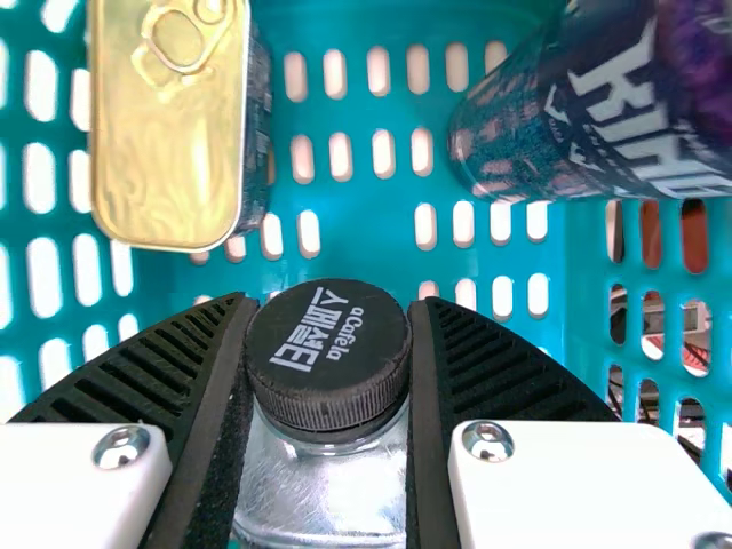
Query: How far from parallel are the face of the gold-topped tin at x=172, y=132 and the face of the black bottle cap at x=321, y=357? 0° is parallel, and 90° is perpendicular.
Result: 58 degrees
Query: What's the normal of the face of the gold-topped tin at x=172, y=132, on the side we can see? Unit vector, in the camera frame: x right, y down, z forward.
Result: [0.01, 0.16, -0.99]
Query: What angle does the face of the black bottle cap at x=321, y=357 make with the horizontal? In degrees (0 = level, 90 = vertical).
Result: 58 degrees
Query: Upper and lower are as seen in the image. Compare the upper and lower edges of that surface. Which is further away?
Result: the upper edge
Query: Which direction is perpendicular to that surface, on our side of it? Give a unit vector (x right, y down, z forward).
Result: [-0.03, -0.76, -0.65]
